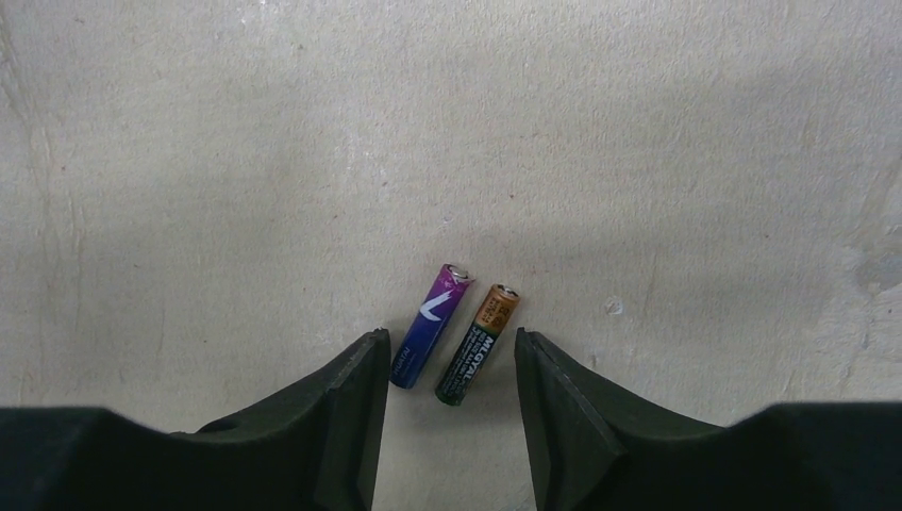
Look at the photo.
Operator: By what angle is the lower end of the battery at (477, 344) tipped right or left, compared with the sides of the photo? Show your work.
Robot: Ends: lower (445, 403); upper (509, 287)
Result: Left by 29 deg.
